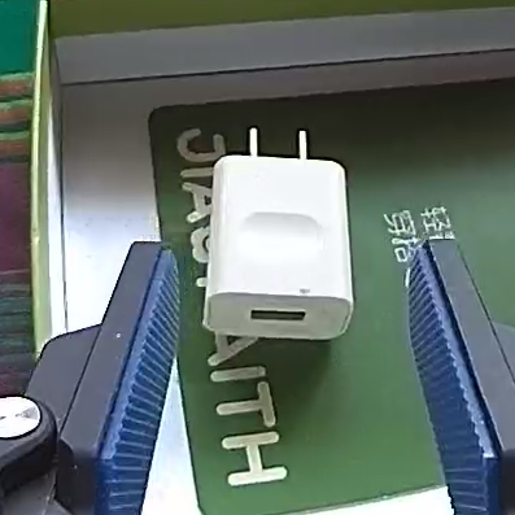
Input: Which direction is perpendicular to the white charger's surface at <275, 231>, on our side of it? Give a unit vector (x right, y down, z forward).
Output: x=0.11, y=-0.49, z=-0.86
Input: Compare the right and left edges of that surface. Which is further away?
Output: Right
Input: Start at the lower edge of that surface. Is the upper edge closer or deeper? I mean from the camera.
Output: Deeper
